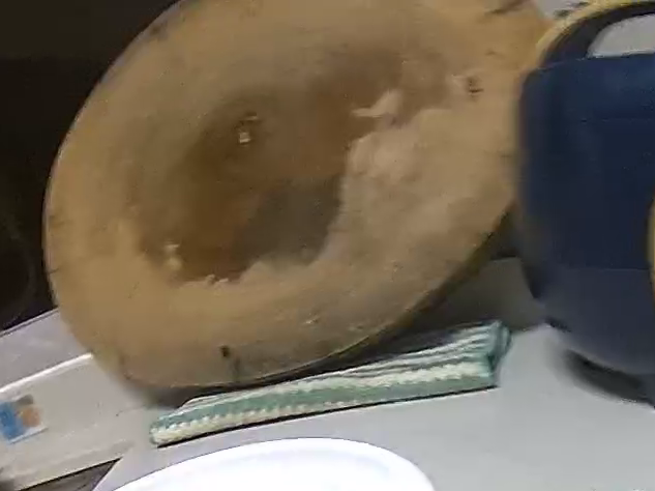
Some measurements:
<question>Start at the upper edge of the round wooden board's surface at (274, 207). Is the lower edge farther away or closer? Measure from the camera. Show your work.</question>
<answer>Normal (right, down, forward): (-0.39, -0.09, -0.92)
Result: Closer.</answer>
